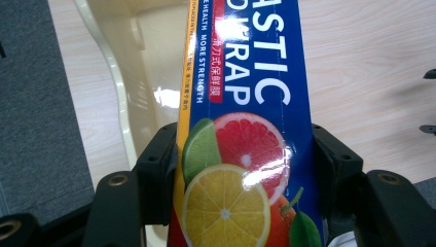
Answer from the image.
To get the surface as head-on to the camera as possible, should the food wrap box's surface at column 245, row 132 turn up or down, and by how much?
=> turn it 17° down
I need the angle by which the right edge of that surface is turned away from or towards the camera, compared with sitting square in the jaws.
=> 3° away
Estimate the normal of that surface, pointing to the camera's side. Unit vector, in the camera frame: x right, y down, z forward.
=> x=0.05, y=-0.33, z=-0.94
